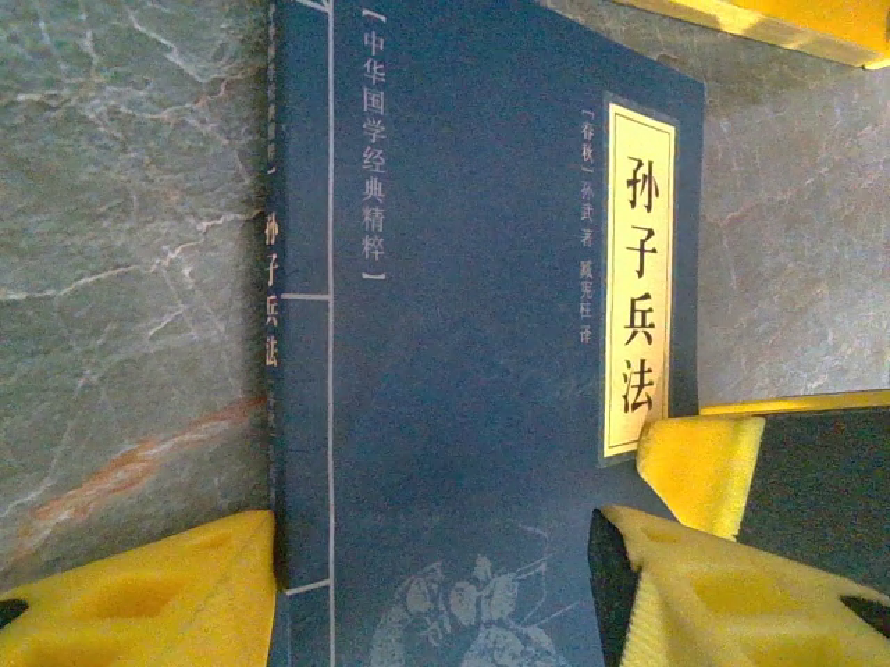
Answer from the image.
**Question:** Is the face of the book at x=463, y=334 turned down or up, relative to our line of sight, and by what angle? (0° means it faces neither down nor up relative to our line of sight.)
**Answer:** 2° down

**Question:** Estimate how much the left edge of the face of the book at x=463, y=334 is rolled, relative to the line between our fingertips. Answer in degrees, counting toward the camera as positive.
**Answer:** 38

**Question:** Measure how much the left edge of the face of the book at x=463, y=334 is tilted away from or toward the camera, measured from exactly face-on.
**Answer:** 39° toward

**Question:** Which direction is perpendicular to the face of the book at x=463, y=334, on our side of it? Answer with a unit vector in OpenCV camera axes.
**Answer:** x=0.60, y=0.02, z=-0.80

